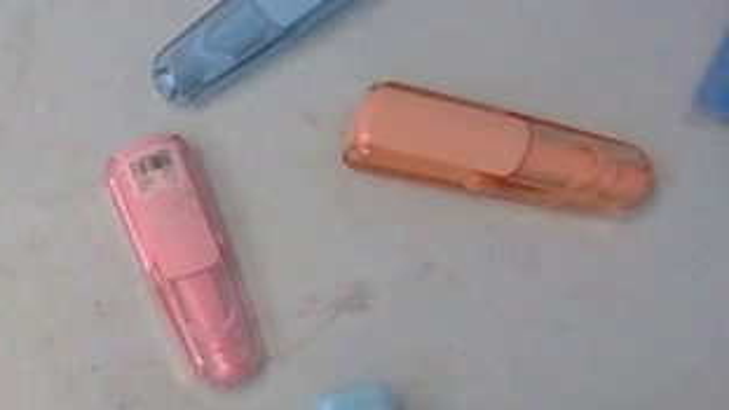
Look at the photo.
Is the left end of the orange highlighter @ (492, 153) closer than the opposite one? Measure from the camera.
yes
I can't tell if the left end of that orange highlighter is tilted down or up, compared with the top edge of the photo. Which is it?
up
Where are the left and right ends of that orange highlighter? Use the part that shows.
(351, 121) and (652, 188)
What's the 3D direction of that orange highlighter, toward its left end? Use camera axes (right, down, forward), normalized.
x=-0.92, y=-0.32, z=-0.22
